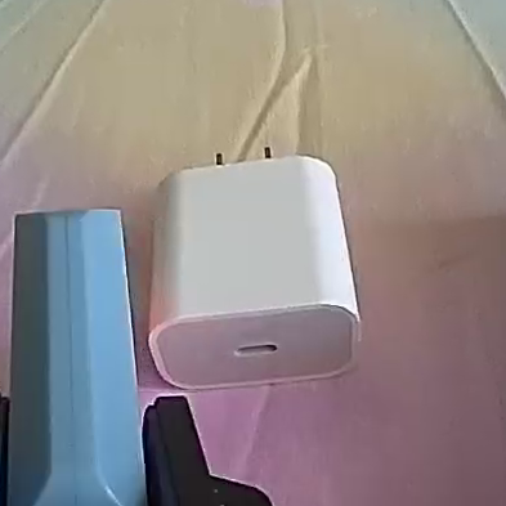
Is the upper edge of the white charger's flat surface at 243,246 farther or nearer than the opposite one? farther
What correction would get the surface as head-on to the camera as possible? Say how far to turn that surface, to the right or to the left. turn it to the right by 3 degrees
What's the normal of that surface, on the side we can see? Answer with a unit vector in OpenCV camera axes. x=-0.04, y=-0.64, z=-0.77
